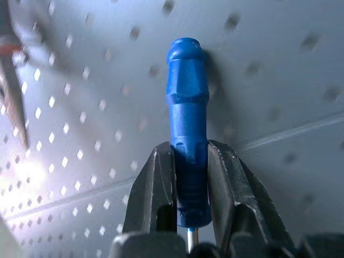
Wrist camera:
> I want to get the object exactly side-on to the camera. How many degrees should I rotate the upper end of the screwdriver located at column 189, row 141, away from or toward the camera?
Turn it toward the camera by 1°
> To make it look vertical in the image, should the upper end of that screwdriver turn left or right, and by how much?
Turn it right by 3°
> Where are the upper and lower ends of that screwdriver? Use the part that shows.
column 184, row 37 and column 194, row 250
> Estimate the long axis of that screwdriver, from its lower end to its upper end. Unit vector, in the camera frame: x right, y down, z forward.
(-0.04, -1.00, 0.07)
